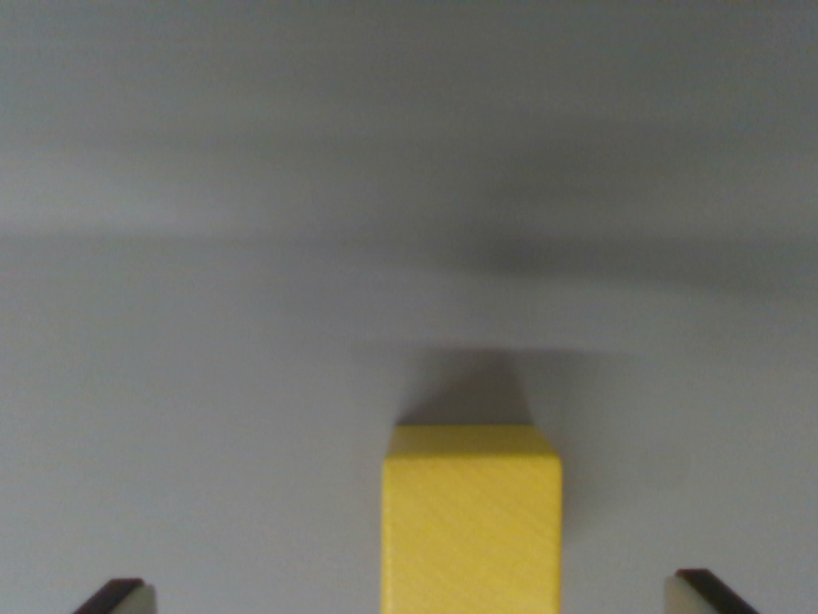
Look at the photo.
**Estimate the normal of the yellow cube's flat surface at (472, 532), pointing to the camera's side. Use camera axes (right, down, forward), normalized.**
(0.00, 0.03, -1.00)

